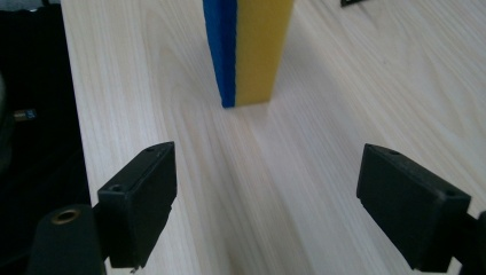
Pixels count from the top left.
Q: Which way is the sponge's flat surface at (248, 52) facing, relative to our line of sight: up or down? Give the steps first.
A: Normal (right, down, forward): x=0.18, y=0.90, z=-0.40
Result: Down
